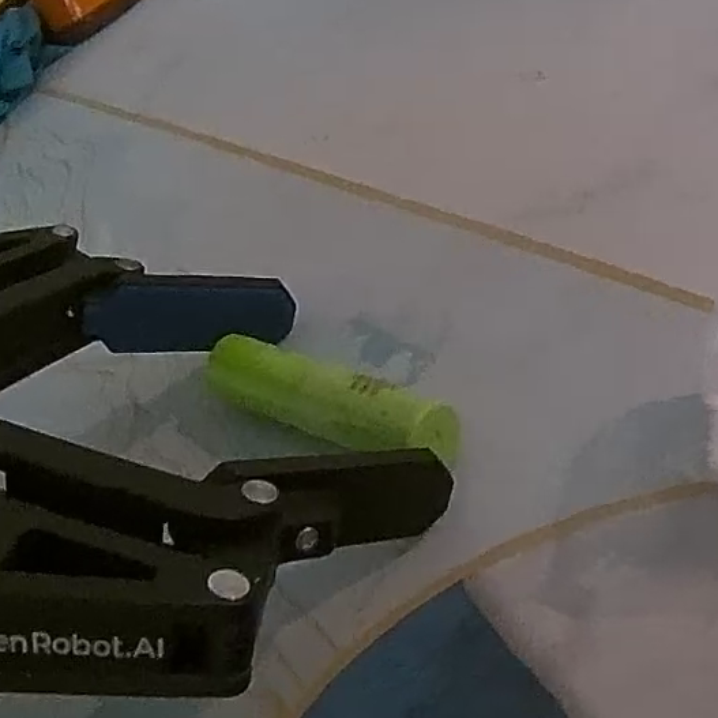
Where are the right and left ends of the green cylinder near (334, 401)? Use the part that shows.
(461, 443) and (209, 358)
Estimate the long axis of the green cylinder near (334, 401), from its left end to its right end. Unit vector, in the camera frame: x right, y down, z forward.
x=0.69, y=0.20, z=-0.70
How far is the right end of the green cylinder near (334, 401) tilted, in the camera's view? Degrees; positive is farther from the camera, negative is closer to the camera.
-46
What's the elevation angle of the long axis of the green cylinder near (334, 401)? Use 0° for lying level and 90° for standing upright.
0°
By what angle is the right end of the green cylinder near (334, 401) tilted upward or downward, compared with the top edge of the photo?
down by 19°
